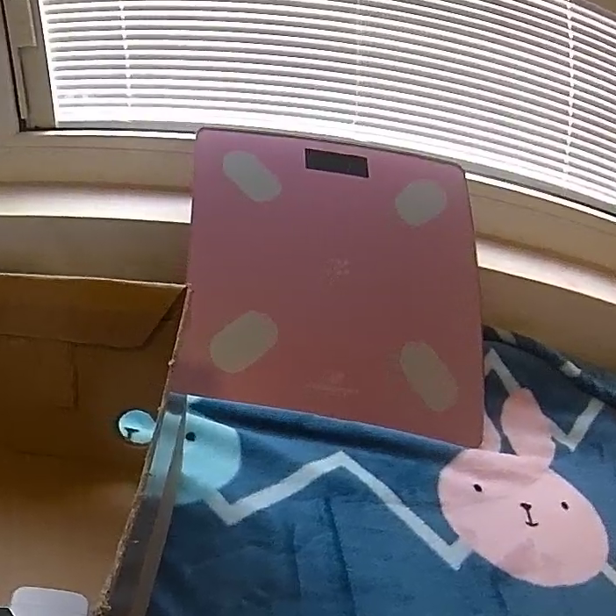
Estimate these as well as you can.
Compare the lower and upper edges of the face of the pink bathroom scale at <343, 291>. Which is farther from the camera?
Upper
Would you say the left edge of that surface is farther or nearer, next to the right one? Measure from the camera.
Nearer
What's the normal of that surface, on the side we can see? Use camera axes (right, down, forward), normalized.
[0.14, -0.41, -0.90]
